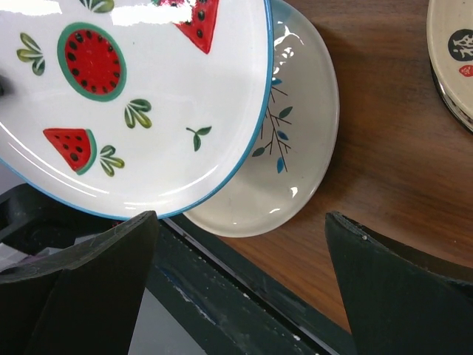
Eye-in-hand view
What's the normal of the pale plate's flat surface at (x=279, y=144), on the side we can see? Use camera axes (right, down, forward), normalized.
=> [-0.63, 0.10, -0.77]
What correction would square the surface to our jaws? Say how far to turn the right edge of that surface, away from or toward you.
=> turn it away from me by 38°
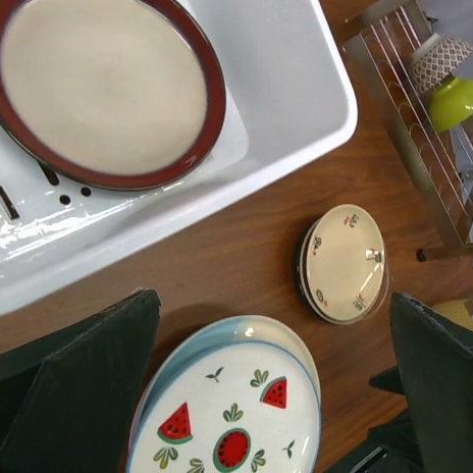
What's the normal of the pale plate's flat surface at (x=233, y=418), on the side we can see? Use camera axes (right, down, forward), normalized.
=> [0.48, -0.01, -0.88]
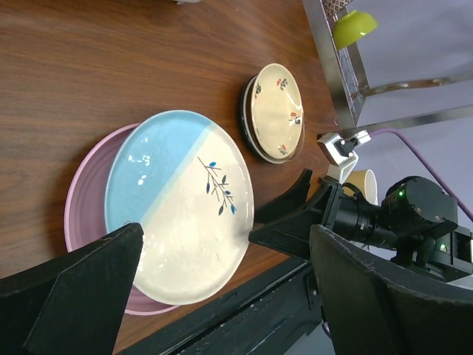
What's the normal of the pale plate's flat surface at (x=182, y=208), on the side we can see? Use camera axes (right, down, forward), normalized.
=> [0.77, -0.08, -0.63]
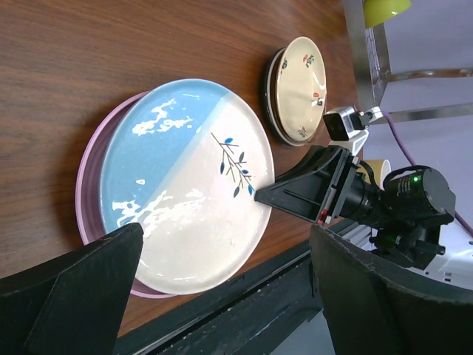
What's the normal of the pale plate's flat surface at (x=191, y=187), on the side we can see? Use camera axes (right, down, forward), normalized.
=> [0.75, 0.03, -0.66]
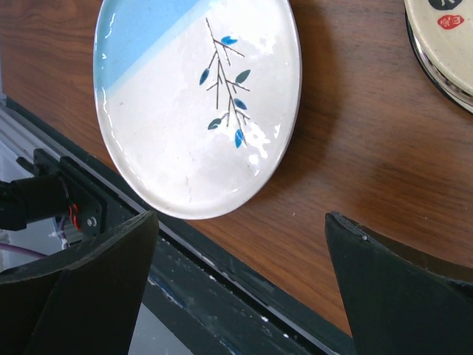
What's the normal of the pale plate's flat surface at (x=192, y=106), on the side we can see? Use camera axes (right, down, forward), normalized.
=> [-0.56, 0.18, -0.81]
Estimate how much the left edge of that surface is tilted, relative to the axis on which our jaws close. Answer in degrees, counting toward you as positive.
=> -33
